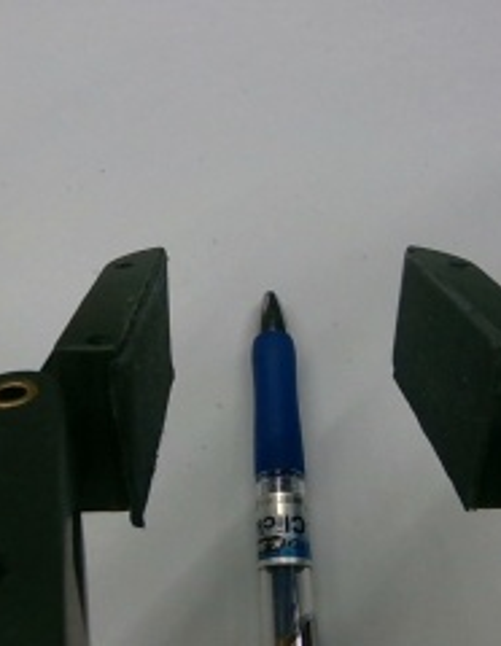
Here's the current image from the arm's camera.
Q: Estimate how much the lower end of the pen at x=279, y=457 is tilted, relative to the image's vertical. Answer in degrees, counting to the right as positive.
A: 3
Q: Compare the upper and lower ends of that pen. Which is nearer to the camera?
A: The lower end
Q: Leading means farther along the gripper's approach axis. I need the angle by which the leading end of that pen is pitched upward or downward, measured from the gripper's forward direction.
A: 38 degrees upward
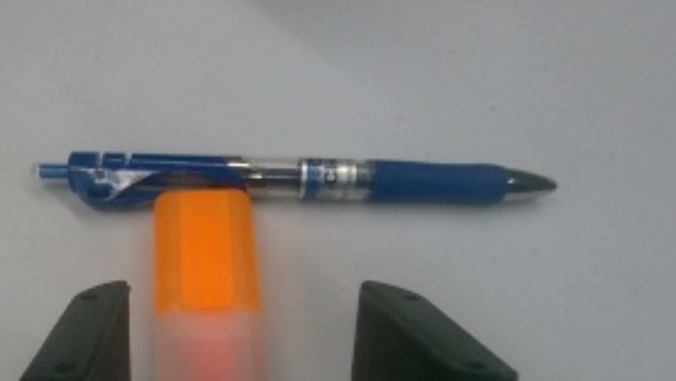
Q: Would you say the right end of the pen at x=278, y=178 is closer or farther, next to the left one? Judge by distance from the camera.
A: Farther
